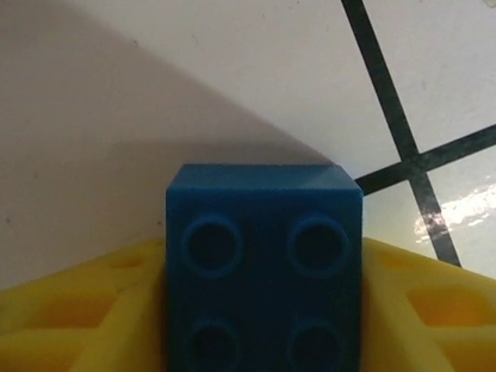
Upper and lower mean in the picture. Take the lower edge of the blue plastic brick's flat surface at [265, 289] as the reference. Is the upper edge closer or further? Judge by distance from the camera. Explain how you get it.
Normal (right, down, forward): [-0.01, 0.25, -0.97]
Result: Closer.

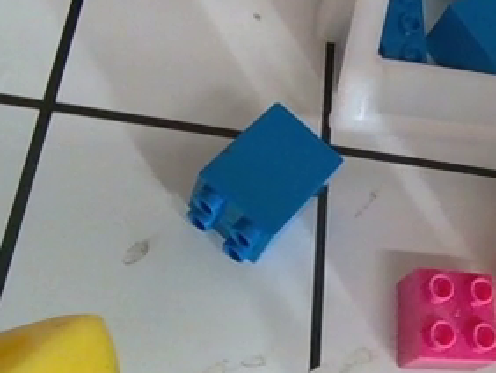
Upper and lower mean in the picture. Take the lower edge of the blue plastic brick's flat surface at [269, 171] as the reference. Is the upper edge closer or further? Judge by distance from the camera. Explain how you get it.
Normal (right, down, forward): [0.16, -0.36, -0.92]
Result: Further.

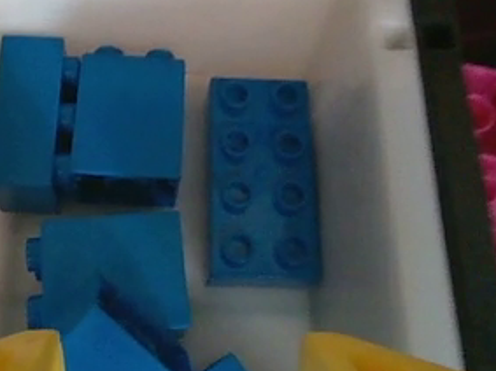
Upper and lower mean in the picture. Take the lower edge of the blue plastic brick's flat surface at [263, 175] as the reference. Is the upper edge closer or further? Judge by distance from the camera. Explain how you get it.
Normal (right, down, forward): [0.13, -0.28, -0.95]
Result: Further.

